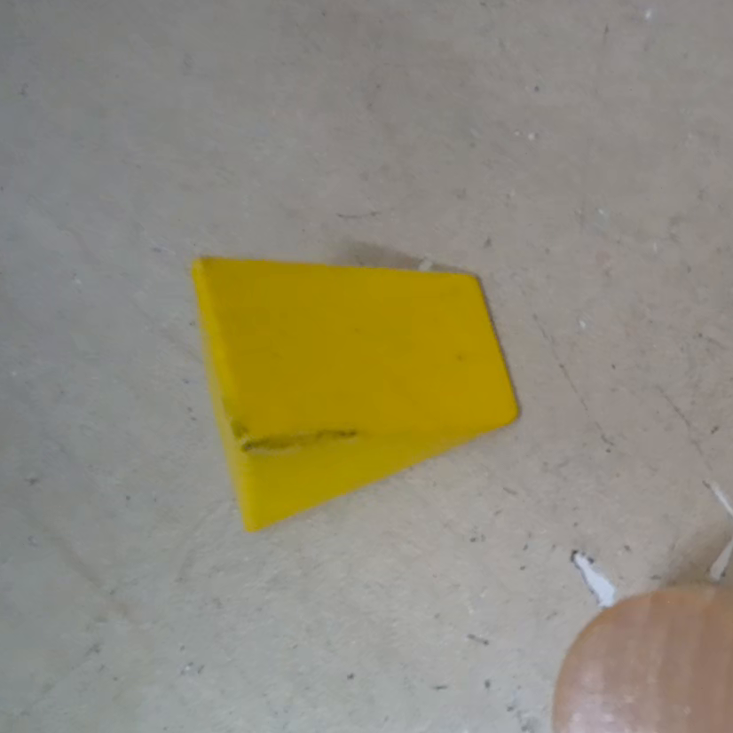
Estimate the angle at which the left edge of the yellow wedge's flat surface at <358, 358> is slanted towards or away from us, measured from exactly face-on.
Towards by 9°
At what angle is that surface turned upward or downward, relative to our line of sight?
Up by 26°
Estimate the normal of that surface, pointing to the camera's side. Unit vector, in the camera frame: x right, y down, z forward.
[0.15, -0.42, -0.90]
